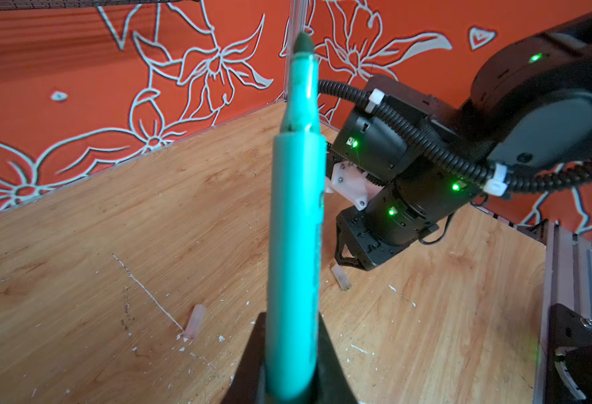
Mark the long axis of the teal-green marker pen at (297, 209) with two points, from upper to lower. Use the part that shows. (305, 32) and (288, 403)
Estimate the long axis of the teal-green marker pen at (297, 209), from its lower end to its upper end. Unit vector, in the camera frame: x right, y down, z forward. (0.05, -1.00, -0.05)
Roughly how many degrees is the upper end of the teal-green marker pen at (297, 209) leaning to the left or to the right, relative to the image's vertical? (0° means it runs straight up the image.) 3° right
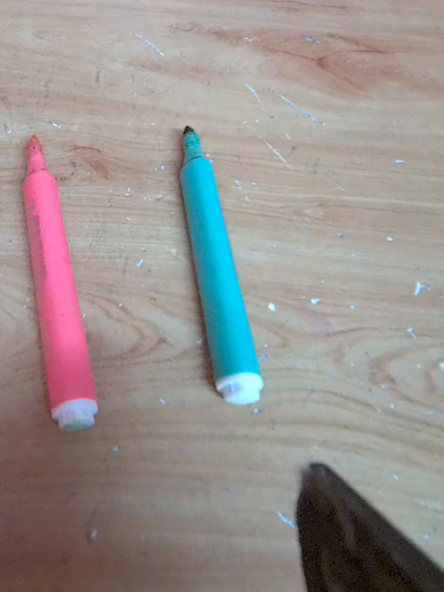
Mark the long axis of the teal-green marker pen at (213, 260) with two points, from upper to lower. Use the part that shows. (188, 127) and (240, 404)
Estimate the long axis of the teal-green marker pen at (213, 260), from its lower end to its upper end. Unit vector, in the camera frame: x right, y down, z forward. (-0.15, -0.88, 0.46)
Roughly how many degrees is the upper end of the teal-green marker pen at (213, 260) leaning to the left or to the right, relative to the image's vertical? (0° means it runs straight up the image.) 11° left
